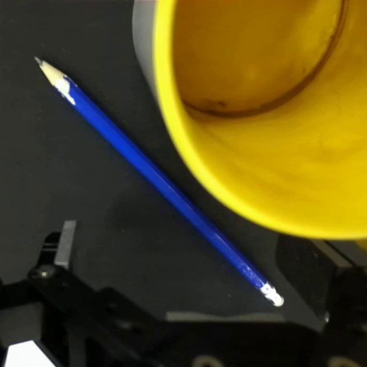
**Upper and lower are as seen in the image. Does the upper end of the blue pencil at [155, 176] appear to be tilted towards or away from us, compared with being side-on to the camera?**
towards

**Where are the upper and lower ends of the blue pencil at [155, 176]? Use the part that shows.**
[36, 56] and [282, 304]

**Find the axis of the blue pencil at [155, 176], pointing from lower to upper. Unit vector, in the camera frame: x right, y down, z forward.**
x=-0.62, y=-0.66, z=-0.43

